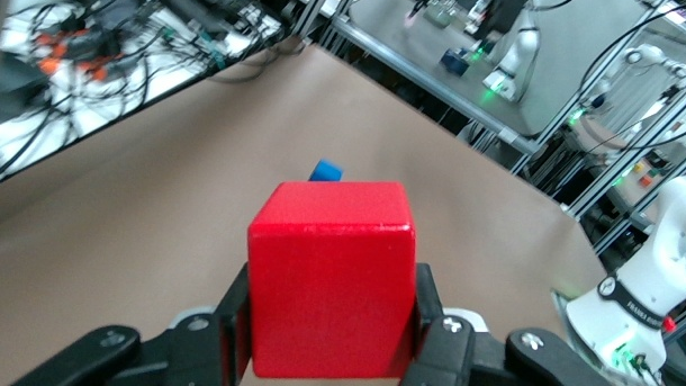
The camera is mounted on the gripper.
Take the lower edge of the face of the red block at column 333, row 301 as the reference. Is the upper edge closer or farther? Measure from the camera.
closer
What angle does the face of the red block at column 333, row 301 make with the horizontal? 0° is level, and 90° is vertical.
75 degrees
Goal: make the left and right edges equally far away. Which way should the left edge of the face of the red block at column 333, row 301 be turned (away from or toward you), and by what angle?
turn it toward me by 3 degrees
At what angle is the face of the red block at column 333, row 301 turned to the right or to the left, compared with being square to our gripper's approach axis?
right by 1 degree
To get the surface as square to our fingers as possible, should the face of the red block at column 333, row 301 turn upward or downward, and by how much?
turn it up by 4 degrees
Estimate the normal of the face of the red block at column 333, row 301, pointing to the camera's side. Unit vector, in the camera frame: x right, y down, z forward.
x=-0.03, y=0.31, z=-0.95
